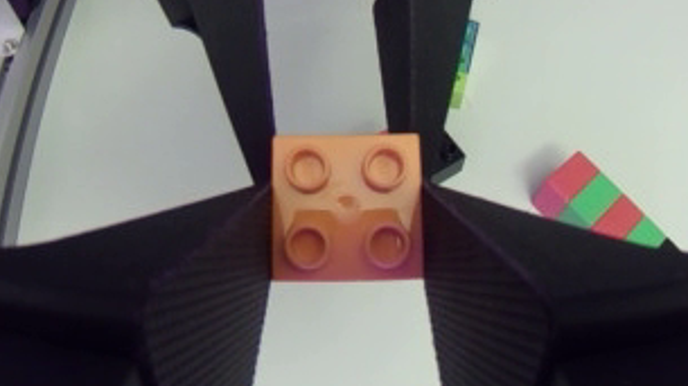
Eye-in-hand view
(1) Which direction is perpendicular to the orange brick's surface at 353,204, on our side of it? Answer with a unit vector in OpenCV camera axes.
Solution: [0.00, -0.04, -1.00]
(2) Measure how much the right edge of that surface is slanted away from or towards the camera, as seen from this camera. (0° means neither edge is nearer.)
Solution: 1° away
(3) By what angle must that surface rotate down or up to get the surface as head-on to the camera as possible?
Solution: Turn it 1° down
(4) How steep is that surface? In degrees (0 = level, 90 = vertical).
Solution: 23°
